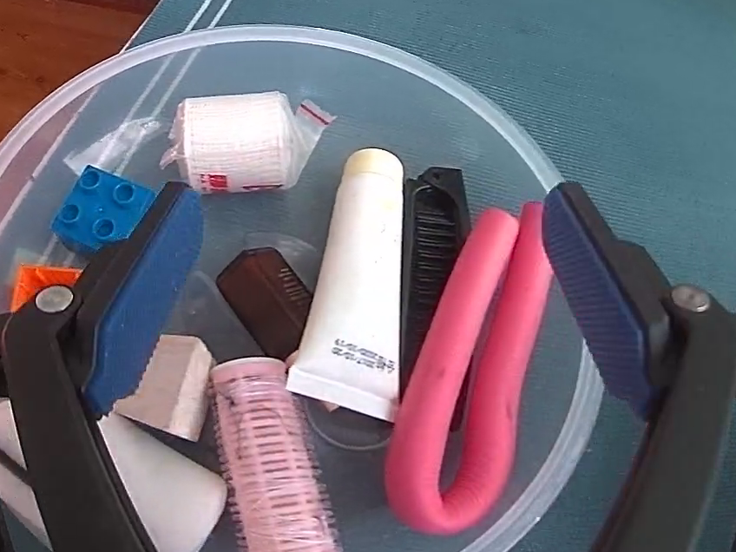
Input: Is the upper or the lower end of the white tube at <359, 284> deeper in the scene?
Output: the upper end
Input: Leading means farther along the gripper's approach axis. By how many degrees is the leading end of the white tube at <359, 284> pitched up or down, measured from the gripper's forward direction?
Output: up by 18 degrees
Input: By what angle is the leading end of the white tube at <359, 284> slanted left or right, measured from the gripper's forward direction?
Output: right by 7 degrees
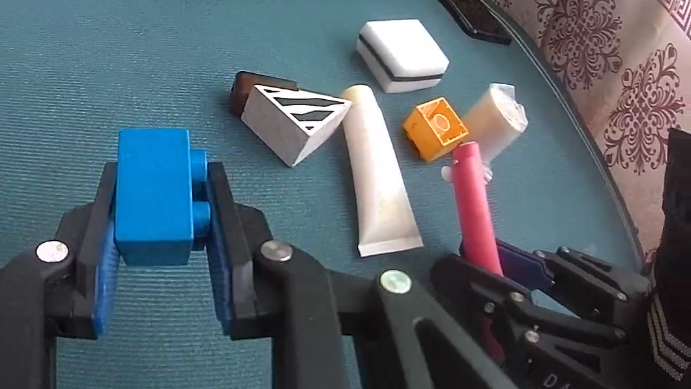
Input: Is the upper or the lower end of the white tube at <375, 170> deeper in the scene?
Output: the upper end
